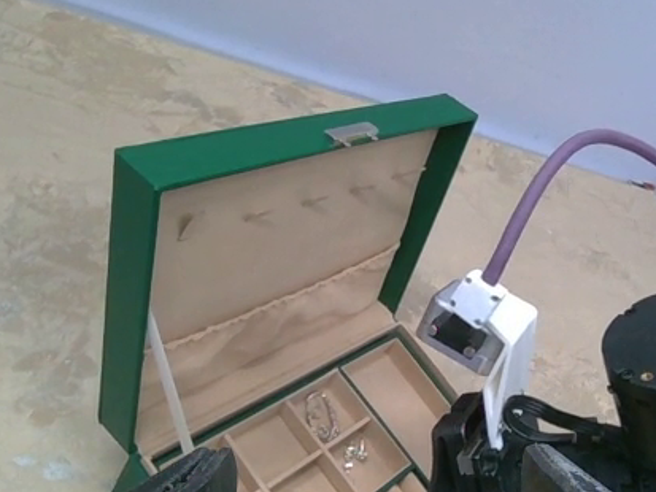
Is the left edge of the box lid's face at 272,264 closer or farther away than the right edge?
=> Closer
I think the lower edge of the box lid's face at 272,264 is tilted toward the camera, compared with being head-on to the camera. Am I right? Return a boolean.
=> False
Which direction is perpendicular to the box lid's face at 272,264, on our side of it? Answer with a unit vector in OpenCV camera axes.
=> (0.69, 0.51, -0.51)
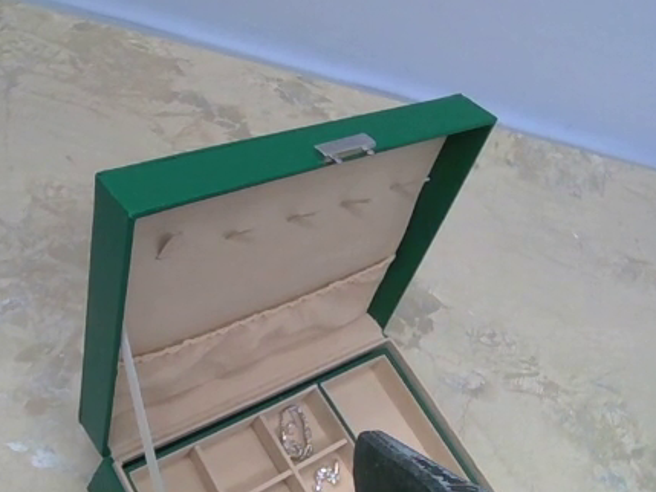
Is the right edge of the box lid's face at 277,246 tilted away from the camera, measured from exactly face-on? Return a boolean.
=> True
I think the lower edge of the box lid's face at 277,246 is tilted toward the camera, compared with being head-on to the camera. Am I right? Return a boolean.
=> False
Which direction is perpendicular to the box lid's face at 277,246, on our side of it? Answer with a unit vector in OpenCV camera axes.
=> (0.65, 0.59, -0.48)
